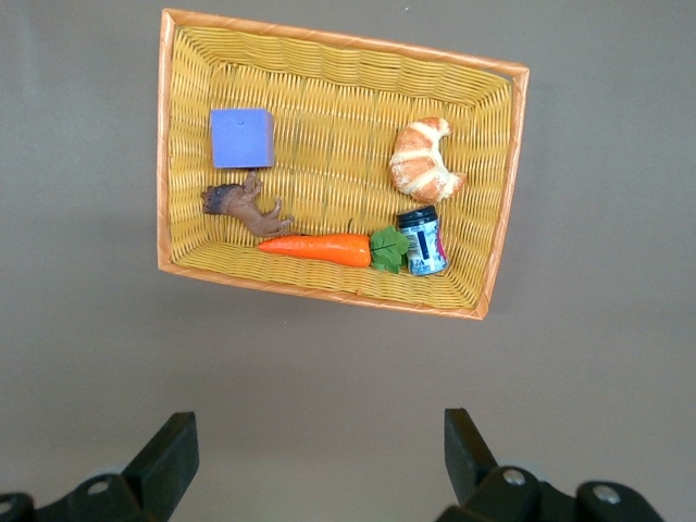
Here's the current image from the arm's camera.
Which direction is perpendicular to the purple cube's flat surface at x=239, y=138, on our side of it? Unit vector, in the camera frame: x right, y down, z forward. [0.04, 0.19, -0.98]
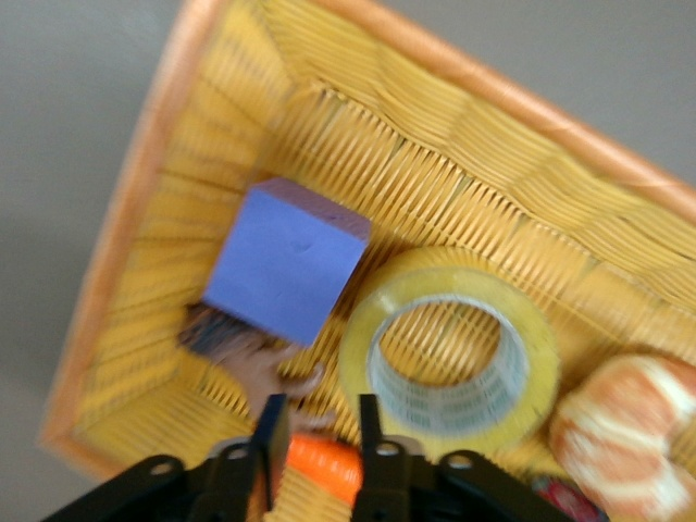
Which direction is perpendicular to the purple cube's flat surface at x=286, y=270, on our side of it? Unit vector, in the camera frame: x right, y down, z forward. [-0.06, 0.25, -0.97]
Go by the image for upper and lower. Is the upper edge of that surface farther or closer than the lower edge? closer
